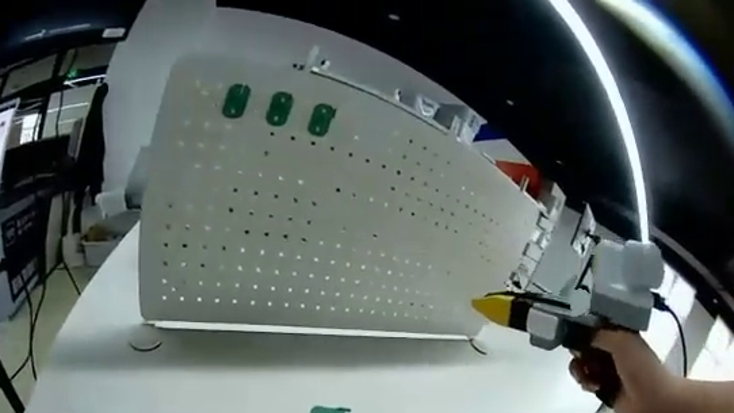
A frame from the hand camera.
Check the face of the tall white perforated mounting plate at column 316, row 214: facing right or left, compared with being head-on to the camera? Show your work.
Normal (right, down, forward): (0.43, 0.24, -0.87)
Result: Right

